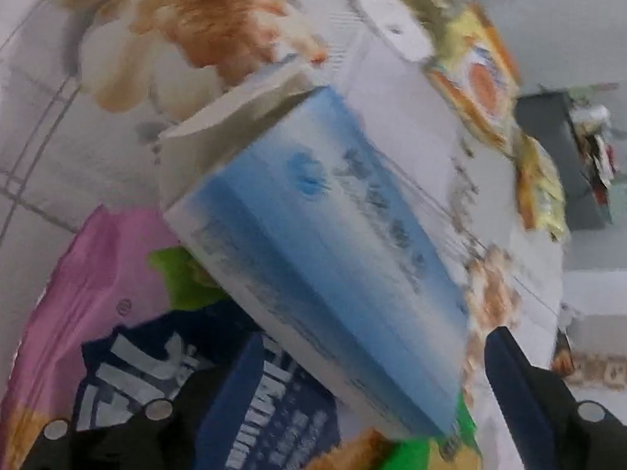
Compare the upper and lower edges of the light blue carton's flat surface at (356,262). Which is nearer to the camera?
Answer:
Lower.
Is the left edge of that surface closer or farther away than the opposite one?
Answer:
Closer.
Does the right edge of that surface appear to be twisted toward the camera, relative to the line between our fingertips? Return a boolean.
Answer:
False
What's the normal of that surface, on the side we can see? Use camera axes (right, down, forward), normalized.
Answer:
x=0.67, y=-0.21, z=-0.72
